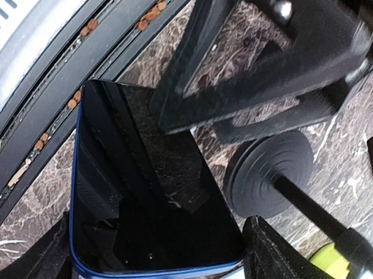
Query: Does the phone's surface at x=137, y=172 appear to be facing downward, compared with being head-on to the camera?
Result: no
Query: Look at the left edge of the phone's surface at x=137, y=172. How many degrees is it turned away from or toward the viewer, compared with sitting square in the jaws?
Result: toward by 8 degrees
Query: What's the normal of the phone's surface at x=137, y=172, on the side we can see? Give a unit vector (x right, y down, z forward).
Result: x=0.18, y=-0.78, z=-0.60
